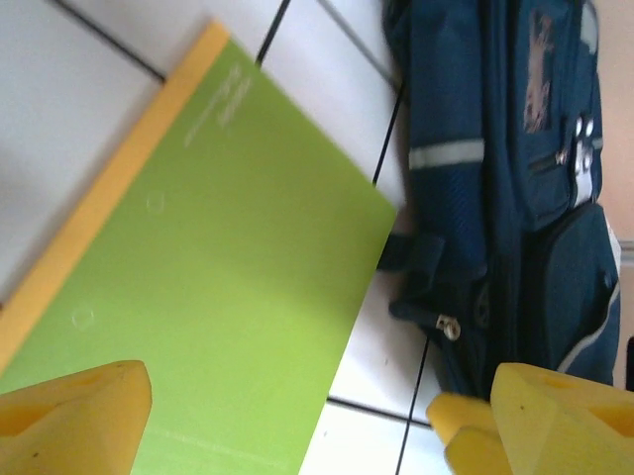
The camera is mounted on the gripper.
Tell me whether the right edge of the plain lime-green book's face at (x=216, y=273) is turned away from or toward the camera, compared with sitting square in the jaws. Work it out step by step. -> Normal (right, down, forward): [0.68, 0.00, -0.74]
Line between the fingertips: [1.00, 0.00, 0.00]
Result: Away
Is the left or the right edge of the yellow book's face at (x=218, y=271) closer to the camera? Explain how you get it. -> Normal (right, down, forward): [0.68, 0.00, -0.74]
Result: Left
